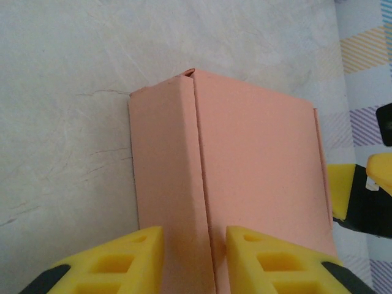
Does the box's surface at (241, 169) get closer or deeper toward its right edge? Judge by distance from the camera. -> deeper
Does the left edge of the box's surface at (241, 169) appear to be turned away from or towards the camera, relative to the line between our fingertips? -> towards
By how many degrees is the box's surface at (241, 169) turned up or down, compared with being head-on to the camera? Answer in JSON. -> {"direction": "up", "degrees": 8}
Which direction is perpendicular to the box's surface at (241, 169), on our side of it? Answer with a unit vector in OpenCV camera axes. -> x=0.68, y=-0.14, z=-0.72
